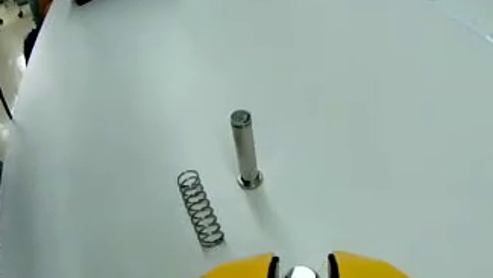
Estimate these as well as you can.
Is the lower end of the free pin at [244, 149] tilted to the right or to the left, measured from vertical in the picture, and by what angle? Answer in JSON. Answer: {"direction": "right", "degrees": 8}
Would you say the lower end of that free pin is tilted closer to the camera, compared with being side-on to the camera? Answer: no
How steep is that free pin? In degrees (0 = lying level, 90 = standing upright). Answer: 89°
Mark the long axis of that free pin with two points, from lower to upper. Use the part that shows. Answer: [250, 189] and [239, 109]
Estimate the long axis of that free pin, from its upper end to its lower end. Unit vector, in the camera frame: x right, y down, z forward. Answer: [0.08, 0.67, 0.74]
